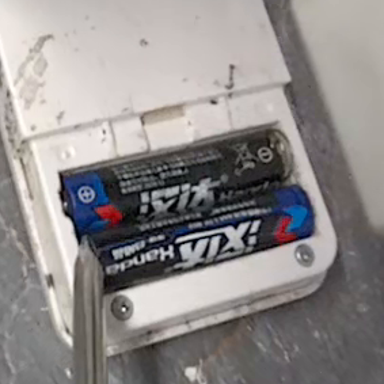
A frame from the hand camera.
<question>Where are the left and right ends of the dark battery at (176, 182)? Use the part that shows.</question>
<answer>(66, 211) and (288, 152)</answer>
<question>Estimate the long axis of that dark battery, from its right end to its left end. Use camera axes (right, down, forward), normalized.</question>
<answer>(-0.90, 0.23, -0.37)</answer>
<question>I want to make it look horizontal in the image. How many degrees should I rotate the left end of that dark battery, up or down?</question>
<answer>turn it 15° up</answer>
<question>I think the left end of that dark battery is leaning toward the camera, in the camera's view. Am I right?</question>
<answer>yes</answer>
